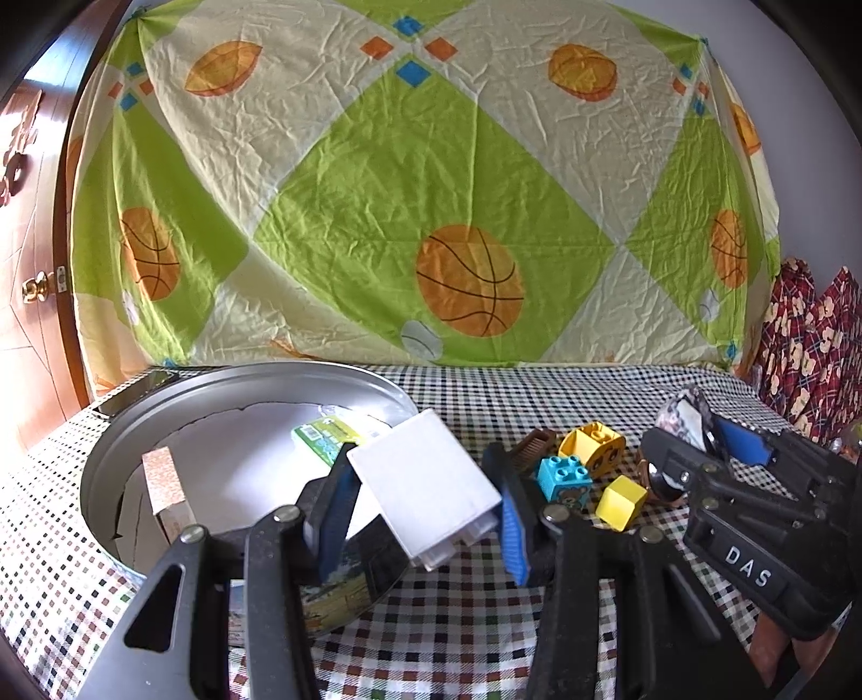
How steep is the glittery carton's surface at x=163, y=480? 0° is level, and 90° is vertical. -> 1°.
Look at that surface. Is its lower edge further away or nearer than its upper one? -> Nearer.
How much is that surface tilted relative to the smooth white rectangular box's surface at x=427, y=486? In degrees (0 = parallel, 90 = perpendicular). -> 29°.
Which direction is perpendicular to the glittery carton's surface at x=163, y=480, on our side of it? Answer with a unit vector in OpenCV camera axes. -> (0.02, -0.95, -0.32)
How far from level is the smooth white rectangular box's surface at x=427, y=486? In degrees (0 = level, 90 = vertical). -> 30°.
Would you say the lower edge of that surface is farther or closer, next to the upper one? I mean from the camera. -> Closer.
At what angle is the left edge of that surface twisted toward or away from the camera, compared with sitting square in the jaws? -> 0°.
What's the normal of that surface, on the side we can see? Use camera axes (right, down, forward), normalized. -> (0.04, -0.67, -0.74)
